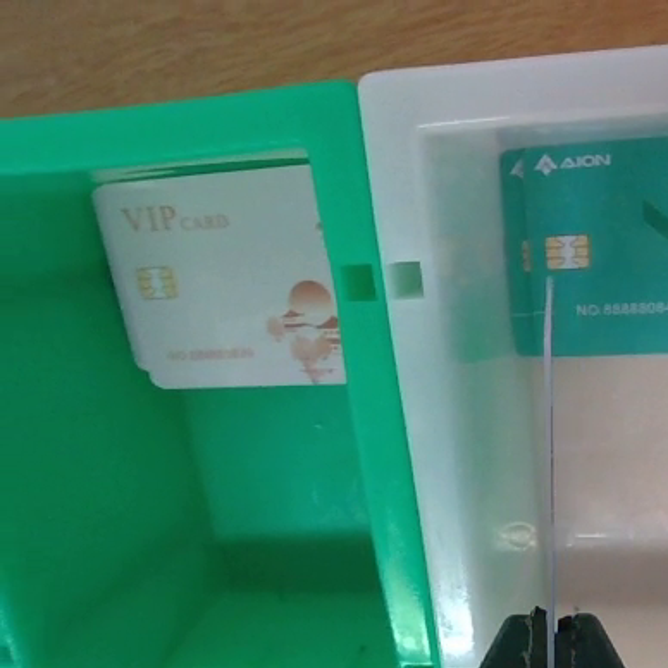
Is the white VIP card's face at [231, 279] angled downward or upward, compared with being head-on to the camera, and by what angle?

12 degrees down

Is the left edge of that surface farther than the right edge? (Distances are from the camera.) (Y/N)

Y

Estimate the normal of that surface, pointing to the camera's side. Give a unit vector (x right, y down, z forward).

[-0.43, 0.23, -0.87]

